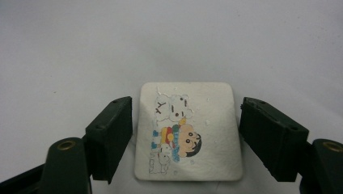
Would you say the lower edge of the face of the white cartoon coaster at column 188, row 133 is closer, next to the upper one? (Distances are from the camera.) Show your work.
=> Normal (right, down, forward): x=-0.01, y=-0.37, z=-0.93
Result: Yes
